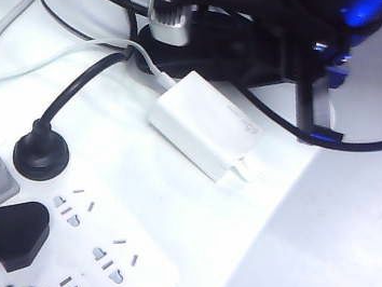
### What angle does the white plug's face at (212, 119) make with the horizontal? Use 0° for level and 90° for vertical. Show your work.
Normal (right, down, forward): (0.26, -0.36, -0.90)
Up: (0.15, -0.57, -0.81)
Result: 14 deg

